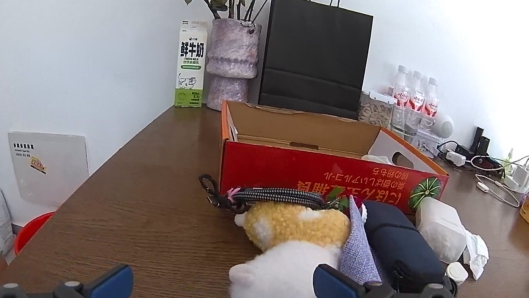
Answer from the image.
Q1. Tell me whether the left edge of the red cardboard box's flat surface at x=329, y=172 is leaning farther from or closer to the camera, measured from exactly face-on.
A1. closer to the camera

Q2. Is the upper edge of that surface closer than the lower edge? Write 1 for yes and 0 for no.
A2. 1

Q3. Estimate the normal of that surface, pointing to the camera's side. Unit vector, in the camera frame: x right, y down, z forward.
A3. [0.11, 0.41, -0.91]

